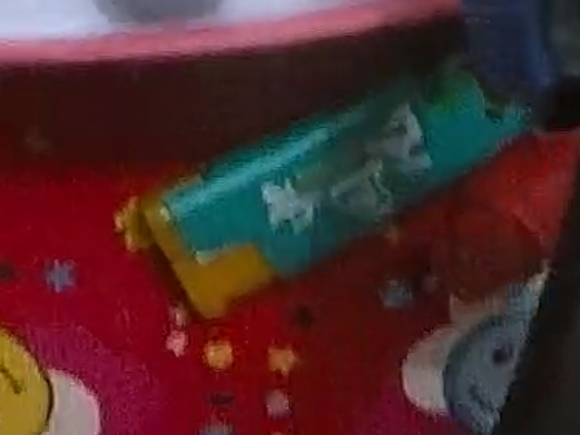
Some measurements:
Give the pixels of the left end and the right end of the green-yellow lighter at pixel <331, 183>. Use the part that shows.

<147, 266> and <506, 83>

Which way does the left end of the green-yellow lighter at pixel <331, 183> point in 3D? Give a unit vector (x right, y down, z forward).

x=-0.88, y=0.46, z=-0.08

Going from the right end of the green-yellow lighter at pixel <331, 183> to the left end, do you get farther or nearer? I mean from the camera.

nearer

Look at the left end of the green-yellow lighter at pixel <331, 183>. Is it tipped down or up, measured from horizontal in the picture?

down

